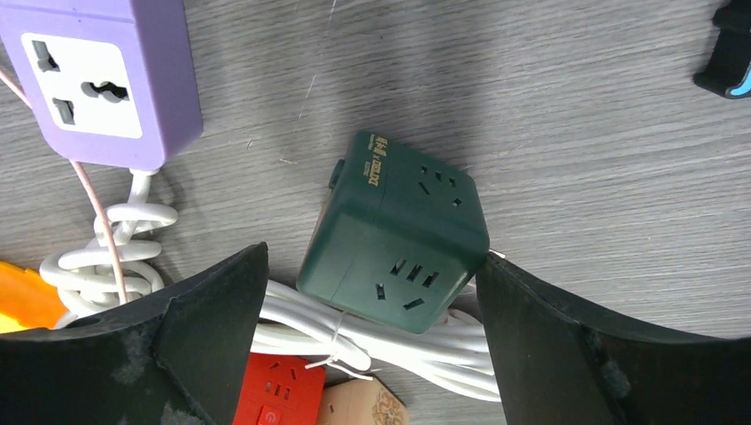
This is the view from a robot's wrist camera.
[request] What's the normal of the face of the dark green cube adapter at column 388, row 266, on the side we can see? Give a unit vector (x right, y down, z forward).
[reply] (-0.05, 0.53, -0.85)
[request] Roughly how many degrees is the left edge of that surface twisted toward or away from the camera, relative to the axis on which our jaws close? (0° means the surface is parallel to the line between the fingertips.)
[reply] Away from the camera by 3°.
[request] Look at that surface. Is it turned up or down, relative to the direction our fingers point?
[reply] Up.
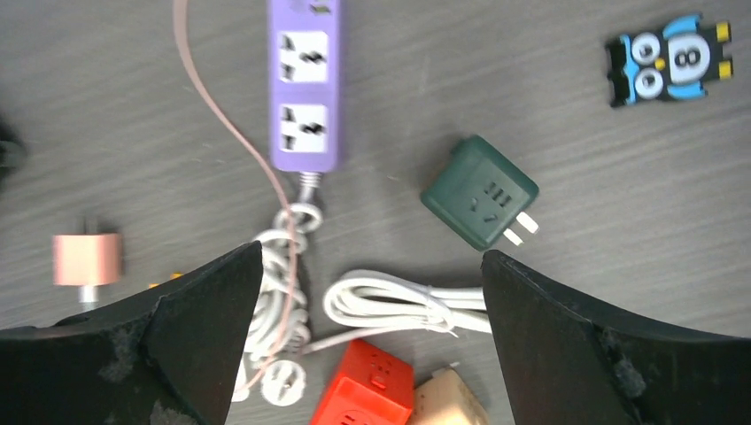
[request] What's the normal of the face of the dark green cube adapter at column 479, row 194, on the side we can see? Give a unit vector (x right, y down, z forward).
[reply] (-0.13, 0.13, -0.98)
